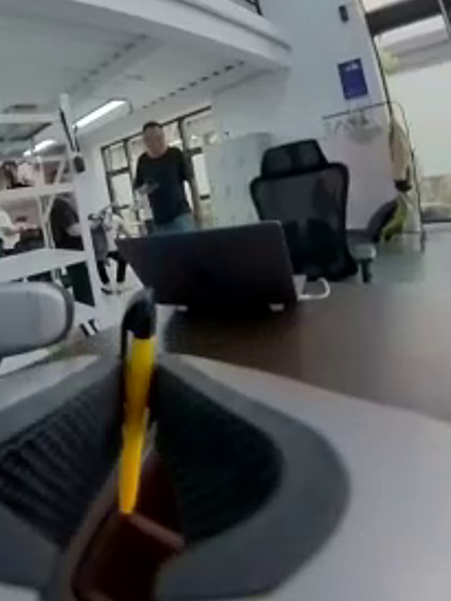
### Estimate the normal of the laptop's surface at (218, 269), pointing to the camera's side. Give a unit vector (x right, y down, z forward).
[-0.12, 0.85, -0.52]

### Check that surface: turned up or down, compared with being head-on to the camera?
Down

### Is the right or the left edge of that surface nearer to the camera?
Right

